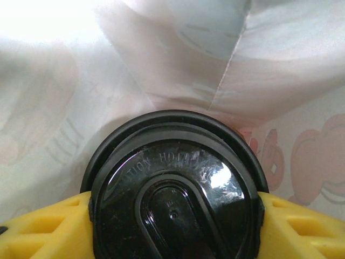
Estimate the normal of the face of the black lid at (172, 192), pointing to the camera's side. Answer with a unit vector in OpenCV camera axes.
x=0.02, y=-0.09, z=-1.00
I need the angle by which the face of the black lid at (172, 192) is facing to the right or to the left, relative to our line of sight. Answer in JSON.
{"direction": "right", "degrees": 1}
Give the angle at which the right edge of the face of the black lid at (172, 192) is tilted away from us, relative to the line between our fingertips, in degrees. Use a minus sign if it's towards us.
2
